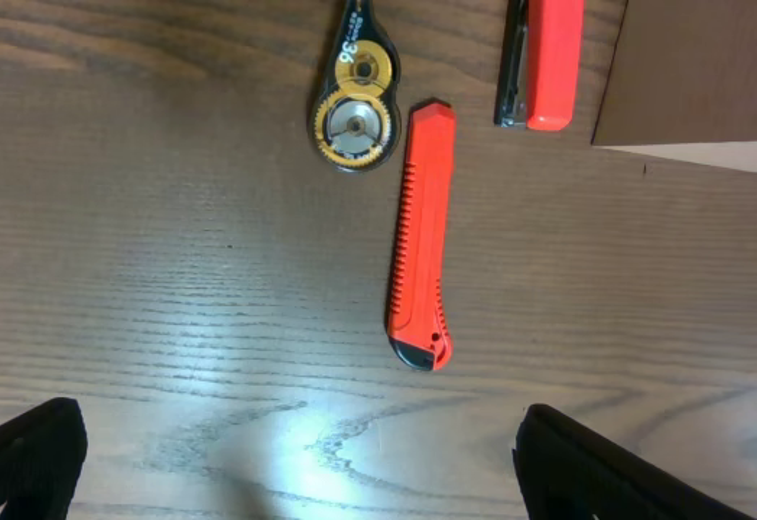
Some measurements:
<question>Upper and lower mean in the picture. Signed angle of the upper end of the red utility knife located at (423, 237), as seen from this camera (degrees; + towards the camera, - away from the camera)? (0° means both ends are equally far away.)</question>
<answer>6</answer>
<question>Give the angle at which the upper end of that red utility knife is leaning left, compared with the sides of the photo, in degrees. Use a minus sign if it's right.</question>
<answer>-5</answer>
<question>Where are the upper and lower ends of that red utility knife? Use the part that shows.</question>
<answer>(434, 101) and (411, 368)</answer>
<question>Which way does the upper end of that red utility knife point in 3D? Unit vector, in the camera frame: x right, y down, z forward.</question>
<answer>(0.07, -0.99, -0.14)</answer>
